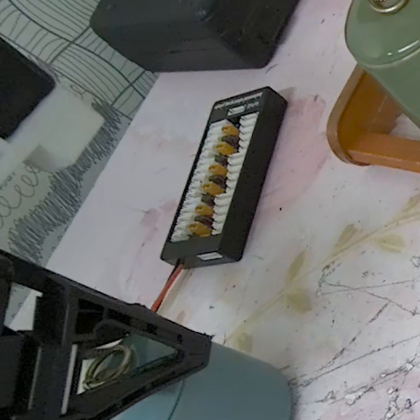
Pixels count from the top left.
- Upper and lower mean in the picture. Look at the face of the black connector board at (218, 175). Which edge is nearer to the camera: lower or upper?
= the lower edge
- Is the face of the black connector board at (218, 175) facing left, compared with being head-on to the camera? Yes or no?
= yes
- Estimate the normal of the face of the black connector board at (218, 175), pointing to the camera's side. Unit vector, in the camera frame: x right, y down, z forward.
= (-0.76, -0.45, -0.47)
